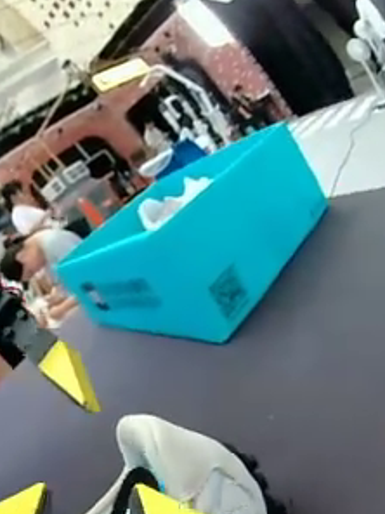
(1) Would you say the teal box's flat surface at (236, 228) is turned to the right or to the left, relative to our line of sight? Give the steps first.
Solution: Normal (right, down, forward): x=0.60, y=-0.09, z=-0.79
Result: To the right
